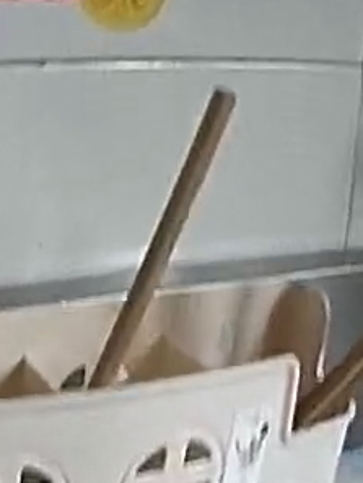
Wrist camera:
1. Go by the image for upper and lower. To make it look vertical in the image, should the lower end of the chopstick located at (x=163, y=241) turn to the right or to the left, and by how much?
turn it right by 23°
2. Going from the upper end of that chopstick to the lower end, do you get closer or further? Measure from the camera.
further
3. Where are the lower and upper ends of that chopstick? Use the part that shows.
(x=96, y=392) and (x=227, y=90)
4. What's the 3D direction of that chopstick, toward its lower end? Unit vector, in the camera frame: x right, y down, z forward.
(-0.40, 0.88, 0.25)
